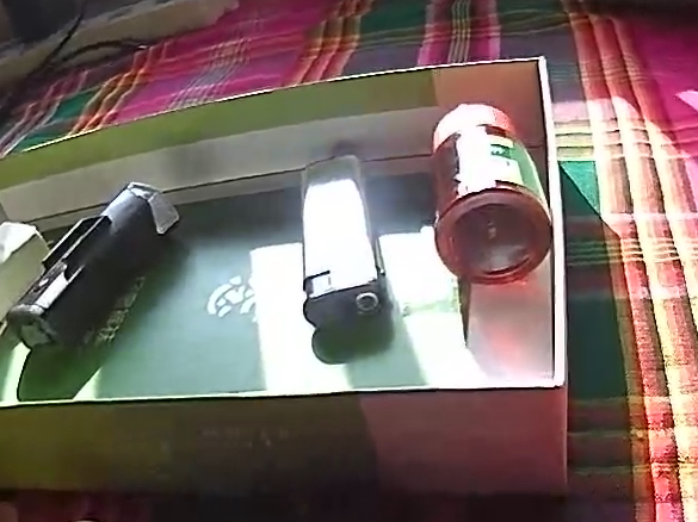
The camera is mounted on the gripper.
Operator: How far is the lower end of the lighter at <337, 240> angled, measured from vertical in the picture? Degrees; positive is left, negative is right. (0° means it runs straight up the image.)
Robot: -6
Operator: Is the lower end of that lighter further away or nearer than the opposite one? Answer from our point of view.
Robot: nearer
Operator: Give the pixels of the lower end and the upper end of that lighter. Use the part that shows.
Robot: <347, 326> and <328, 155>
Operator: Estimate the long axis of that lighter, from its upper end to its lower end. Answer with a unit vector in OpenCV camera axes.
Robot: x=0.08, y=0.60, z=-0.80
